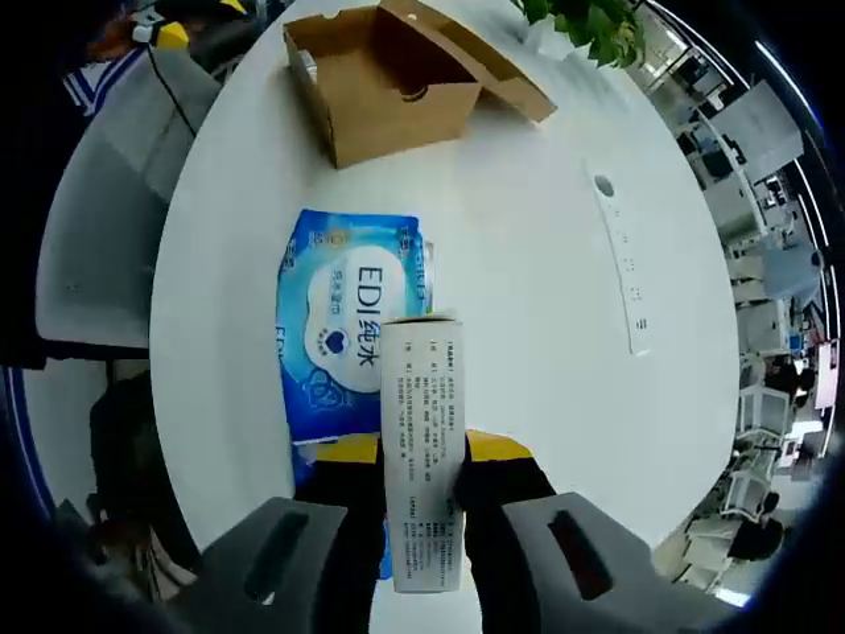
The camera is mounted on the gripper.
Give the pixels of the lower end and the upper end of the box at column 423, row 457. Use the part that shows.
column 417, row 593 and column 428, row 317
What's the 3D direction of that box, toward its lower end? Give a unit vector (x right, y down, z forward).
x=-0.04, y=0.99, z=-0.16
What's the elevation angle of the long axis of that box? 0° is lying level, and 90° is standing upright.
0°.
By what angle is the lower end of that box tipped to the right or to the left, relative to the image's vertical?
2° to the left.
